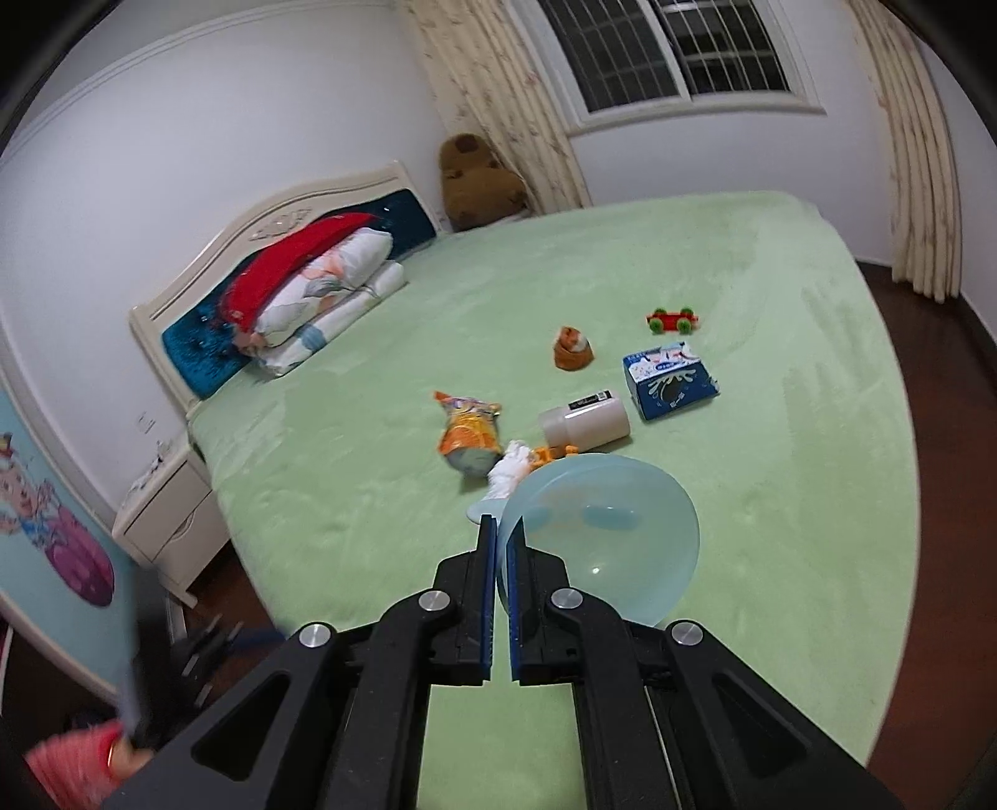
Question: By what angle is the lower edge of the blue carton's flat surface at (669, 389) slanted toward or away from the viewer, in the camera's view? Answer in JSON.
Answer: {"direction": "away", "degrees": 26}

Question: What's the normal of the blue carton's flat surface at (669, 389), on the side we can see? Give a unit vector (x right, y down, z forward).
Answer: x=-0.03, y=0.44, z=-0.90

